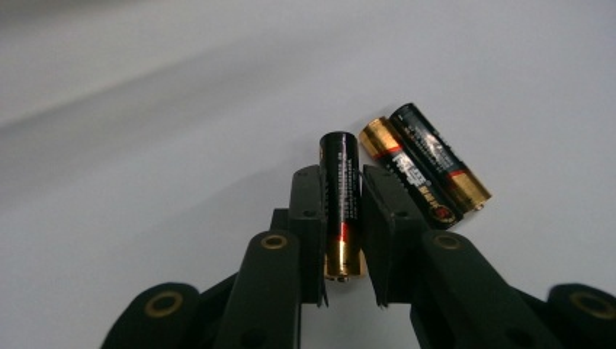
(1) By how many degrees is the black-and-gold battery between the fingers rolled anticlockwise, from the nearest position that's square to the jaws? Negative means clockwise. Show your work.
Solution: Ends: upper (338, 132); lower (345, 281)
Axis, lower to upper (right, down, forward): (-0.02, -0.95, 0.31)
Fingers: (0.00, -0.30, 0.95)
Result: 1
